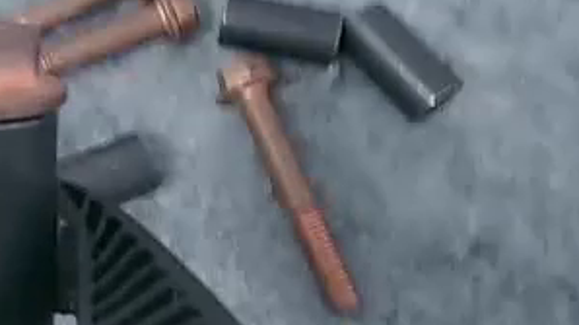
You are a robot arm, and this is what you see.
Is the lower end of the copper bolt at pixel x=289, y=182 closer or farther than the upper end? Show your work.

Ends: lower x=350, y=314; upper x=233, y=60
Axis, upper to lower (right, down, forward): (0.39, 0.90, -0.18)
Result: closer

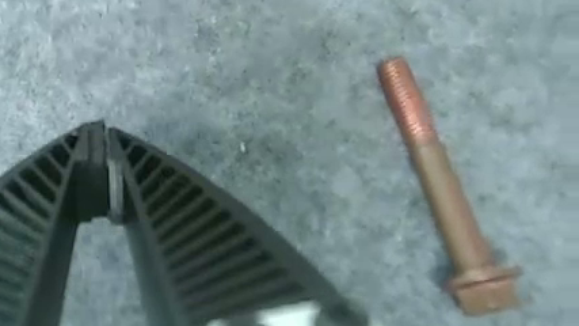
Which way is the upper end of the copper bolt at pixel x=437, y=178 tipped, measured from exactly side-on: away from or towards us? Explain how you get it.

Ends: upper x=389, y=59; lower x=491, y=312
Axis, lower to upper (right, down, forward): (-0.24, -0.93, 0.28)
Result: away from us

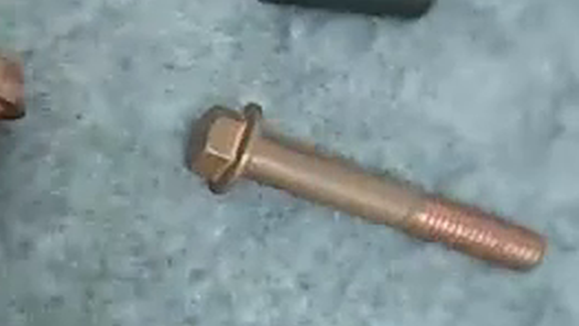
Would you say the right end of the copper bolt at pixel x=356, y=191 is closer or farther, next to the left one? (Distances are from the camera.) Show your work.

Ends: right x=542, y=257; left x=192, y=133
Axis, left to right (right, down, forward): (0.88, 0.35, 0.33)
Result: farther

